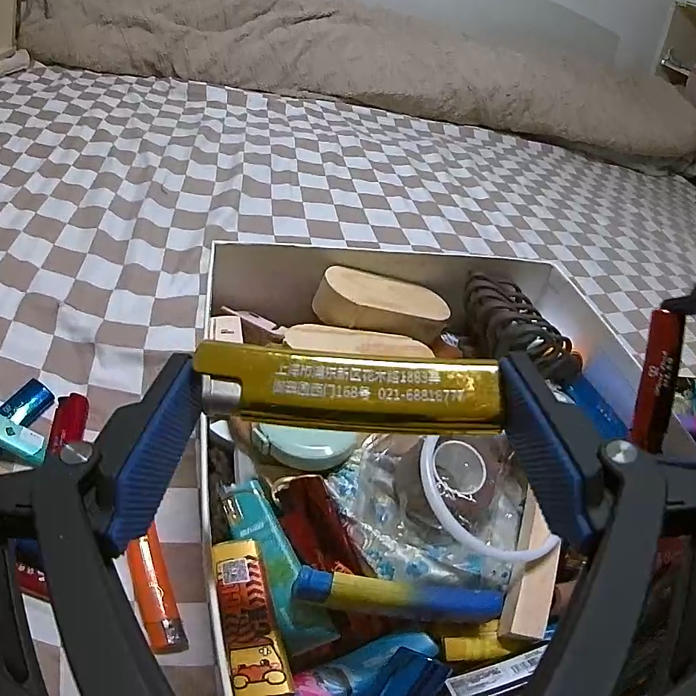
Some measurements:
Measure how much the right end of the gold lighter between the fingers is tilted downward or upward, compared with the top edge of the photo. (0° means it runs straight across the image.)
Down by 6 degrees

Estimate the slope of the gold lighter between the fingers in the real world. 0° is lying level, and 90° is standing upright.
12 degrees

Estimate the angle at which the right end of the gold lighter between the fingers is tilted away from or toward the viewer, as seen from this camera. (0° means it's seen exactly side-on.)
Away by 2 degrees

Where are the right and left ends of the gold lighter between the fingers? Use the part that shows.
(503,403) and (191,372)

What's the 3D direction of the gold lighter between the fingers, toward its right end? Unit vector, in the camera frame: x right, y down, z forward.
x=0.99, y=0.10, z=0.03

